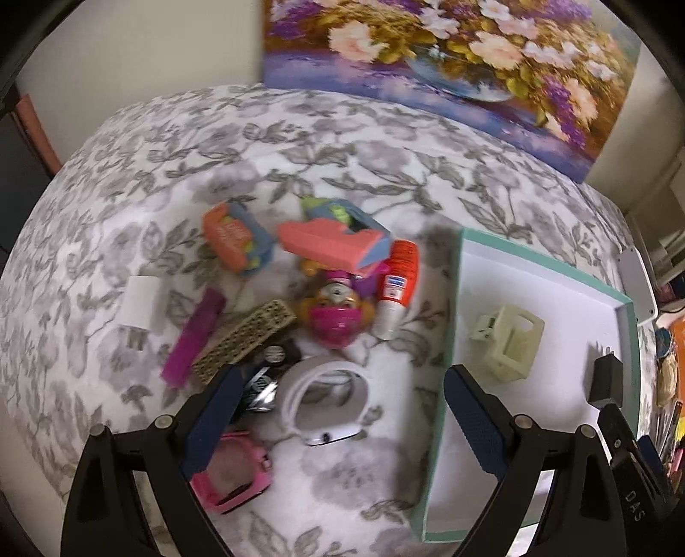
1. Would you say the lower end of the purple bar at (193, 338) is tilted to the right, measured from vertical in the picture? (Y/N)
N
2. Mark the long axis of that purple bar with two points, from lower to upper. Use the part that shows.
(169, 386) and (220, 291)
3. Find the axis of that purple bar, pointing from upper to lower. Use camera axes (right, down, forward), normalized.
x=-0.41, y=0.81, z=-0.42
